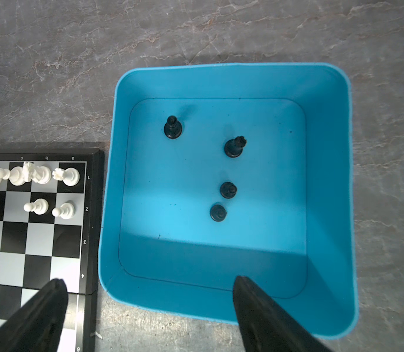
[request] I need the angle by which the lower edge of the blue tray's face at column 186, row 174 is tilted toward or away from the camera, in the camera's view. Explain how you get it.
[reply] Normal (right, down, forward): x=0.11, y=-0.11, z=-0.99
Result: Toward by 7 degrees
